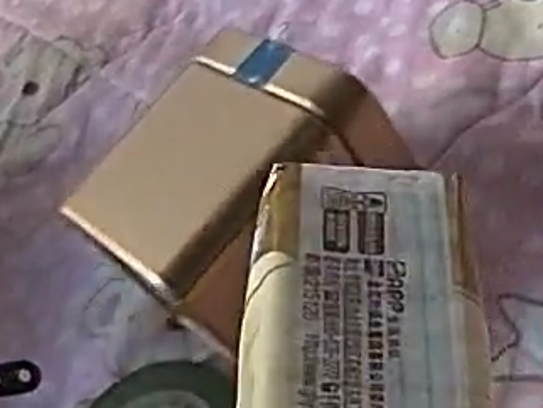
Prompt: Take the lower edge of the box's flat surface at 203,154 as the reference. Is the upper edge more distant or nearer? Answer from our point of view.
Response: more distant

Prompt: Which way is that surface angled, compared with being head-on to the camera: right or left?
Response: left

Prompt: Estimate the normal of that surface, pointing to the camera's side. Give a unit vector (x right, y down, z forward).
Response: x=-0.48, y=-0.55, z=-0.68

